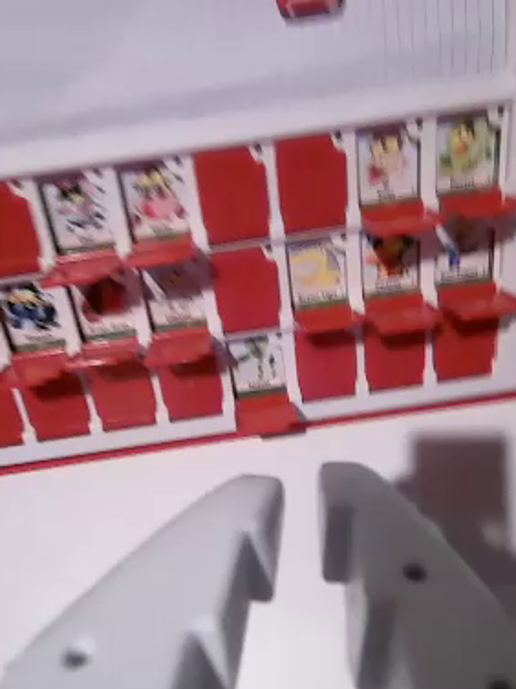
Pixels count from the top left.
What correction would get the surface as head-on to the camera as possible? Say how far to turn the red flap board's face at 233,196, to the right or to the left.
Turn it 1 degree to the left

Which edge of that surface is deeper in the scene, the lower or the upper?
The lower edge

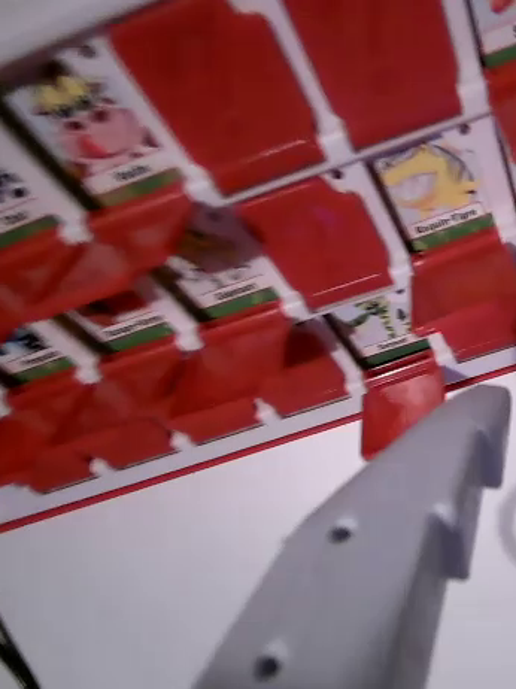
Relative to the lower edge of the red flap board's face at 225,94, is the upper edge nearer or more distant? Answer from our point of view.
Nearer

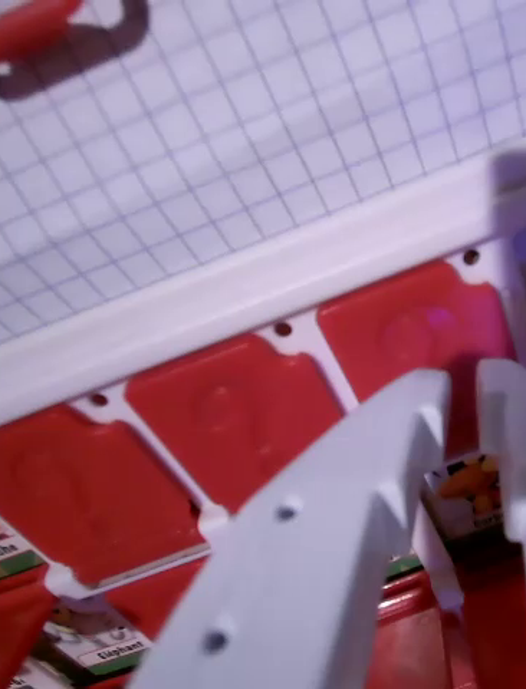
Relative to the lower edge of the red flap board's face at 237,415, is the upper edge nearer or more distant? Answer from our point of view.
Nearer

